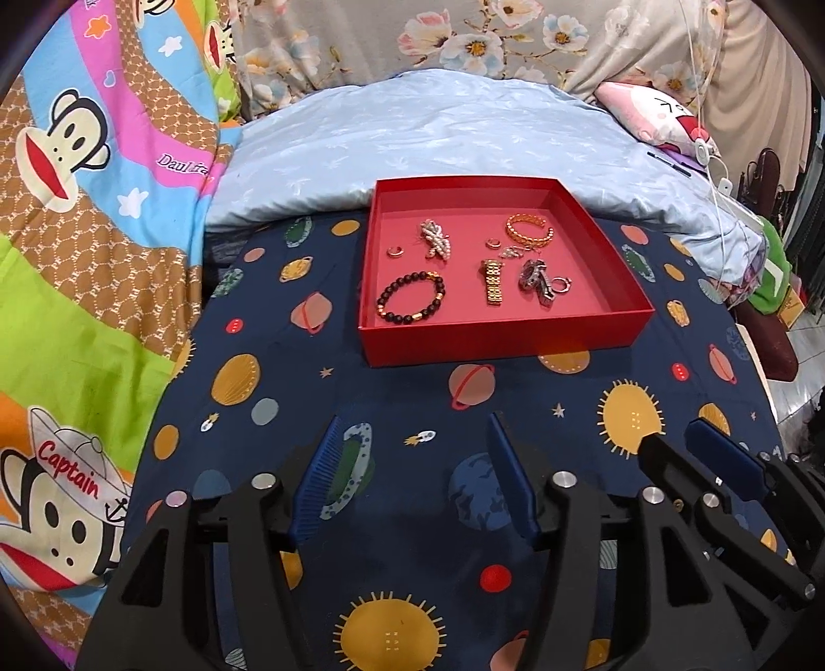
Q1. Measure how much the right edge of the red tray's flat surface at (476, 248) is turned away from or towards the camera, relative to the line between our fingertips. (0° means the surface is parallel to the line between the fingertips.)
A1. Towards by 4 degrees.

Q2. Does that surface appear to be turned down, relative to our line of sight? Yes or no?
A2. No.

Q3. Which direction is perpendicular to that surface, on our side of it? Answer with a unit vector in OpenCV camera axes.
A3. (-0.05, -0.60, -0.80)

